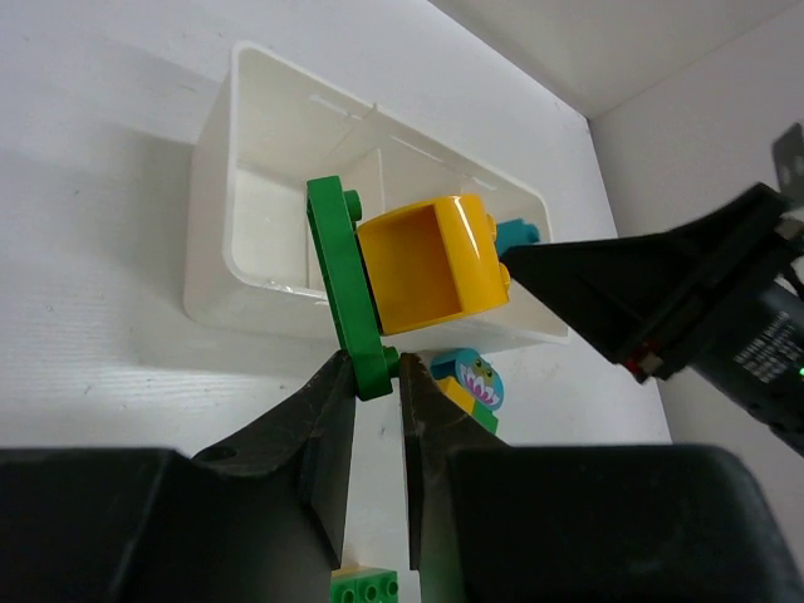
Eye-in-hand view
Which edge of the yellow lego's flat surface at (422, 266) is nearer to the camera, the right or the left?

the right edge

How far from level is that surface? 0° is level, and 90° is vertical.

59°

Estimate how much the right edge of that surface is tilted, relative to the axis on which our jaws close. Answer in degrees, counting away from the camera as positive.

-12

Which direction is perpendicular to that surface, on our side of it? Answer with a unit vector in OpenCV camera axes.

(-0.22, 0.04, -0.98)

